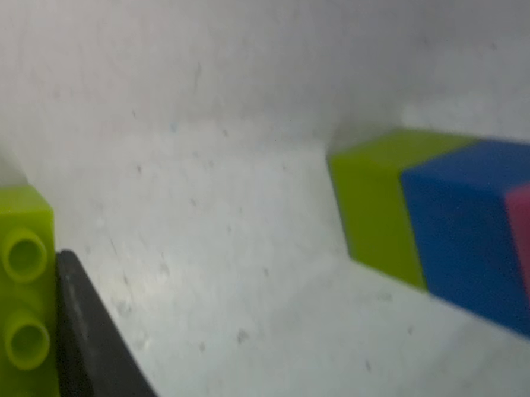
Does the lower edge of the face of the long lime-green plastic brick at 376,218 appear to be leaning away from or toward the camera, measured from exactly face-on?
Away.
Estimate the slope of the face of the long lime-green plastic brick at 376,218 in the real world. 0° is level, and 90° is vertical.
87 deg.
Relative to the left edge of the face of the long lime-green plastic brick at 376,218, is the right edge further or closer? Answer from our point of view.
Closer.
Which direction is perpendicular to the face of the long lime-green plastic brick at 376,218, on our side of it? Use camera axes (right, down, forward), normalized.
[-0.68, 0.36, -0.64]
